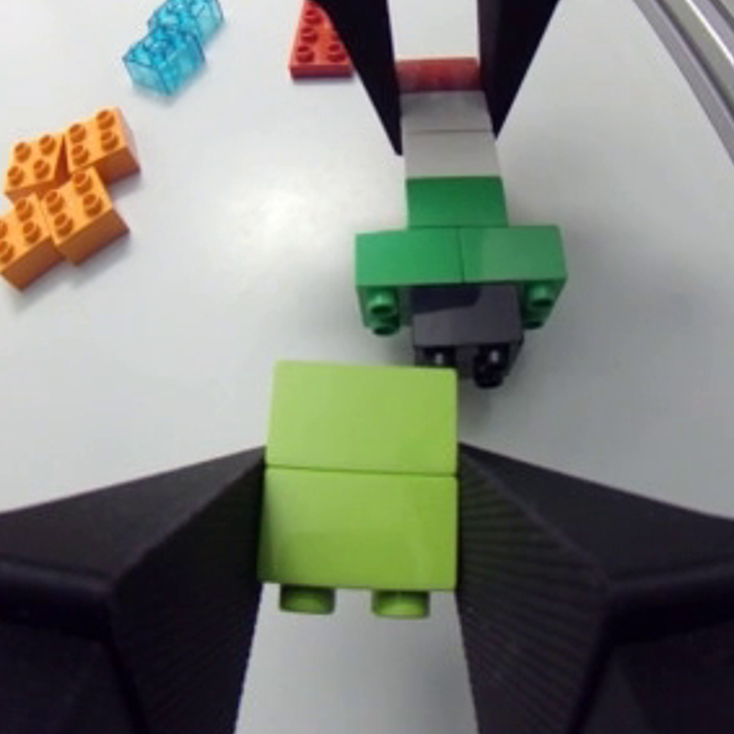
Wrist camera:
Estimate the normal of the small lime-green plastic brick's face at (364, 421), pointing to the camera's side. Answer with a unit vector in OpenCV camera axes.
(-0.02, -0.33, -0.94)
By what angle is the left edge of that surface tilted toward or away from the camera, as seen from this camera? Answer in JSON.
{"direction": "away", "degrees": 1}
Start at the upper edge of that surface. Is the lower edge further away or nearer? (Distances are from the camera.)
nearer
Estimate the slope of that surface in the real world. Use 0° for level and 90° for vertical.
3 degrees
